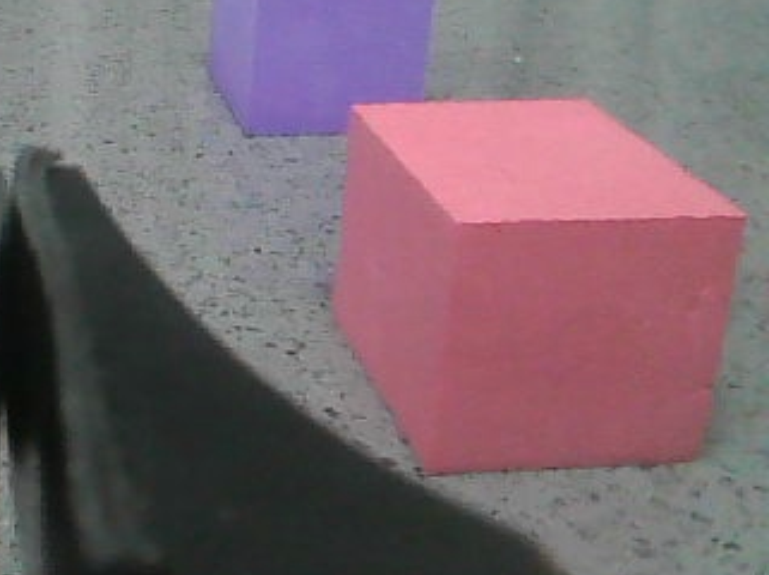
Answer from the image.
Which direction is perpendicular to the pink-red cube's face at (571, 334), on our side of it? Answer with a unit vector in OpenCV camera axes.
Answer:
(0.30, 0.51, -0.81)
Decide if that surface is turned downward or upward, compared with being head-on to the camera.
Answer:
Downward
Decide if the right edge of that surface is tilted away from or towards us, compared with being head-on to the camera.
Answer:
Away from us
